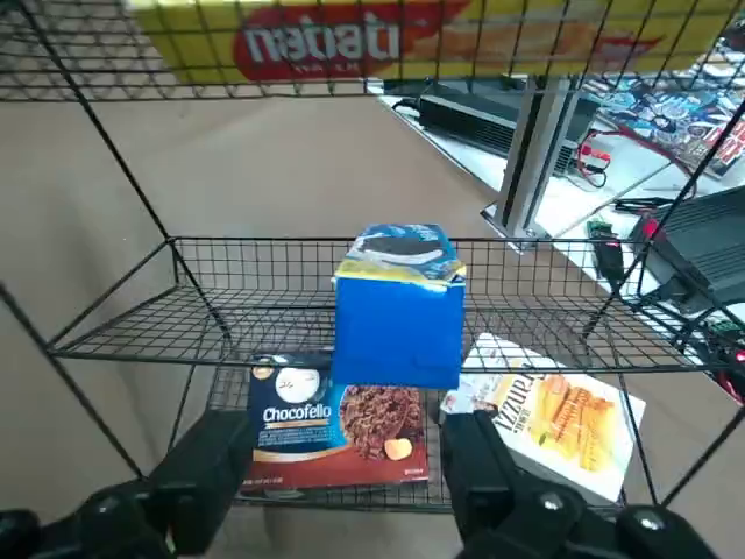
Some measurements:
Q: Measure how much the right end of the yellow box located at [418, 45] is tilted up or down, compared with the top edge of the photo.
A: Up by 1 degree.
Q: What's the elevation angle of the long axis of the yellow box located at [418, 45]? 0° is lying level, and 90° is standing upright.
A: 1 degree.
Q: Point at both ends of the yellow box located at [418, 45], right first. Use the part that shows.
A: [726, 42] and [140, 49]
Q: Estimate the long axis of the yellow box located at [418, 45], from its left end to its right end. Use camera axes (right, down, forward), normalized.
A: x=1.00, y=0.01, z=-0.05
